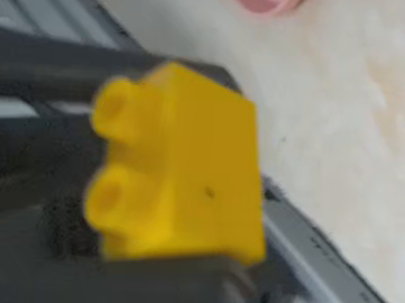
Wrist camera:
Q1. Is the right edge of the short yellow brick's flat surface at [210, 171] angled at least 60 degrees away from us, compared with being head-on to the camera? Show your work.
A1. Normal (right, down, forward): x=0.59, y=-0.29, z=-0.75
Result: no

